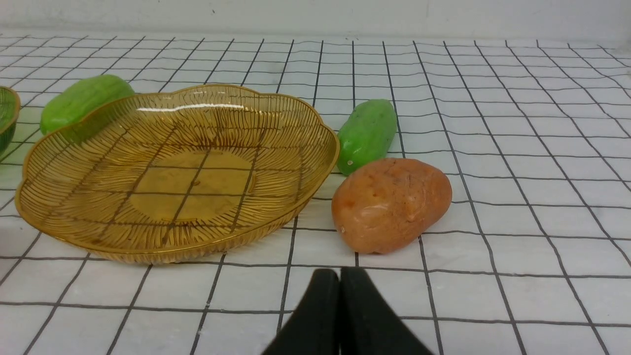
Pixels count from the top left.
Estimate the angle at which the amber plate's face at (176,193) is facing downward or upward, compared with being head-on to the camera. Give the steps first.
Normal (right, down, forward): x=0.00, y=-0.82, z=-0.57
Result: up by 55 deg

